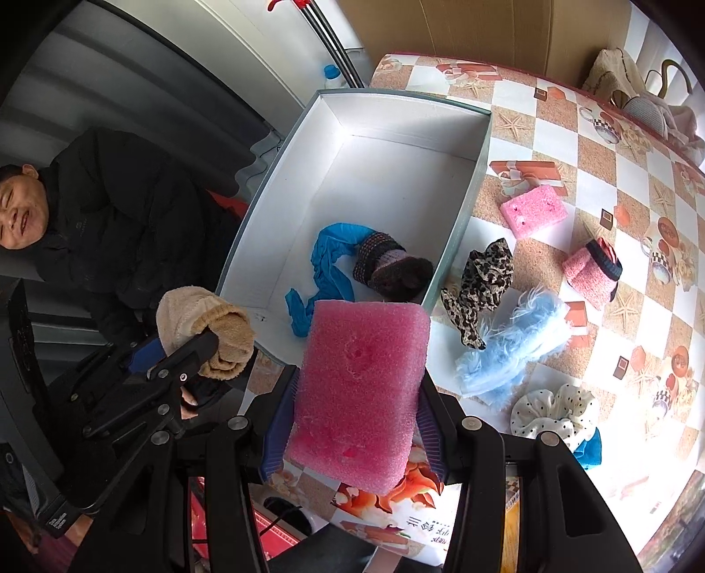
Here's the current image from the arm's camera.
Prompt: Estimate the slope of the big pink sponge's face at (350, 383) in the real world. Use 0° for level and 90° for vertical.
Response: 14°

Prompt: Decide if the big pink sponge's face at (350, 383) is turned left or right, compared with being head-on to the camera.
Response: left

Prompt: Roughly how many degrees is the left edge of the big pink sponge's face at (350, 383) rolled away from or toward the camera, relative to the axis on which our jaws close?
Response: away from the camera by 25°

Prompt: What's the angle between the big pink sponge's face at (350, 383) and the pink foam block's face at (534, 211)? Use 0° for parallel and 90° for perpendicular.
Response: 16°

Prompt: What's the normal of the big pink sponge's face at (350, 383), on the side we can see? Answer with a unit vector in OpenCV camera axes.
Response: x=-0.42, y=-0.35, z=-0.84

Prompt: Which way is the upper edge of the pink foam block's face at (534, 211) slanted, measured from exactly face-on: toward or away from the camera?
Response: away from the camera

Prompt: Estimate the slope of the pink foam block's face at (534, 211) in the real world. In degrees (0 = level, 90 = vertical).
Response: 4°

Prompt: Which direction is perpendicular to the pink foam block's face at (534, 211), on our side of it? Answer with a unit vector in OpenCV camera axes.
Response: x=-0.39, y=-0.08, z=-0.92

